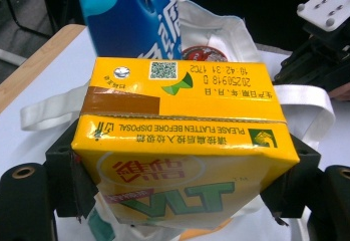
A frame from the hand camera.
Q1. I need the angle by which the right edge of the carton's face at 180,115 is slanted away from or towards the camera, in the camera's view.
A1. 7 degrees away

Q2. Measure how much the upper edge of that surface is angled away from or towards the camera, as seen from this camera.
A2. 33 degrees away

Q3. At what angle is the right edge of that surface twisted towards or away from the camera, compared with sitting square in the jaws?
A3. 0 degrees

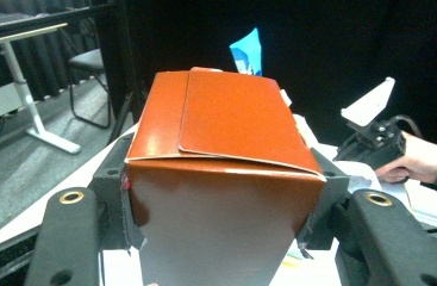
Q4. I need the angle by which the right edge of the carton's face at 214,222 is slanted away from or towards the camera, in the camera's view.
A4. 3 degrees away

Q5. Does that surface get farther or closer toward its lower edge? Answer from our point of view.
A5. Farther

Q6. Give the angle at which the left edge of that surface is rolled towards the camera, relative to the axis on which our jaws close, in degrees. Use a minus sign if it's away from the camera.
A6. -3

